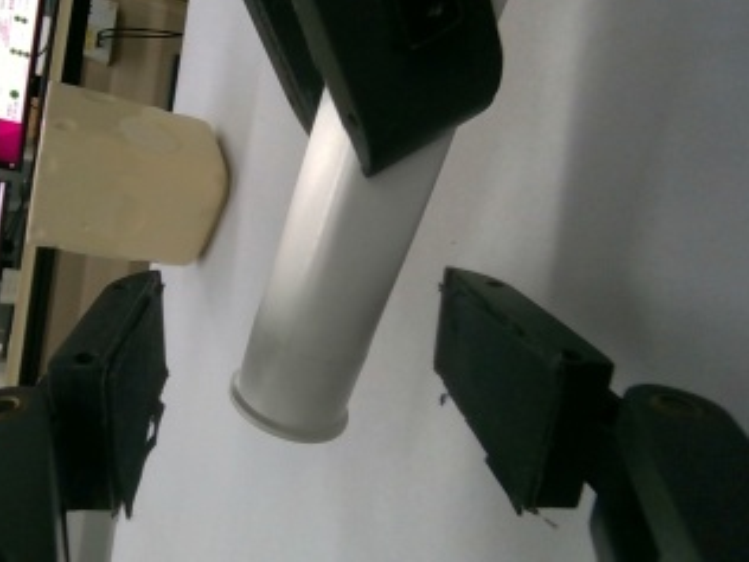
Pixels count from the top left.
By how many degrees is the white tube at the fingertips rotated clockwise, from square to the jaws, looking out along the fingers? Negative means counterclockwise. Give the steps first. Ends: lower (271, 433); upper (393, 113)
Axis, upper to lower (right, down, forward): x=-0.36, y=0.90, z=0.23
Fingers: x=-0.23, y=-0.31, z=0.92
Result: 17
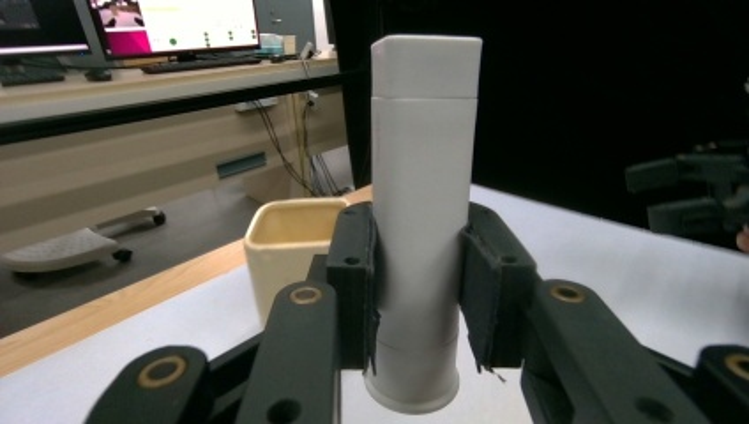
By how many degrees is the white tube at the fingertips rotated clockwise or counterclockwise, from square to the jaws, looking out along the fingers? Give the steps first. Ends: upper (425, 35); lower (414, 413)
Axis, lower to upper (right, down, forward): x=0.00, y=-0.97, z=-0.25
Fingers: x=0.00, y=-0.30, z=0.95
Result: 0 degrees
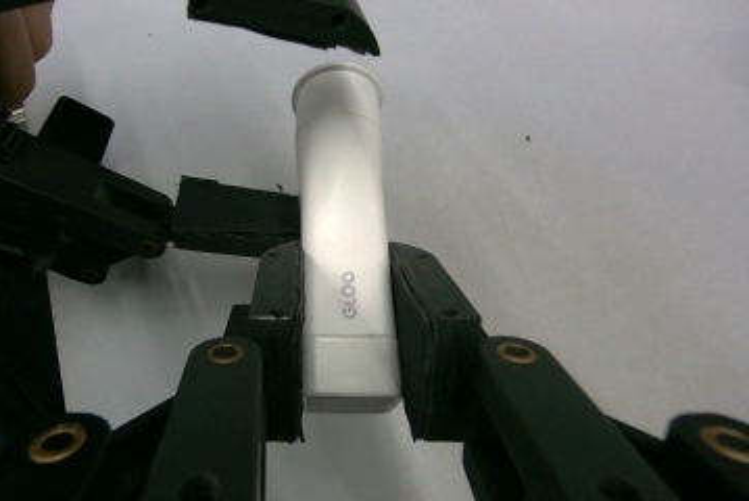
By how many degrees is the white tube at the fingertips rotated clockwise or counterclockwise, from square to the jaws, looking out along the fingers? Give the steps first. Ends: upper (334, 63); lower (354, 413)
Axis, lower to upper (right, down, forward): x=-0.08, y=-0.91, z=0.41
Fingers: x=-0.15, y=-0.31, z=0.94
Result: counterclockwise by 2 degrees
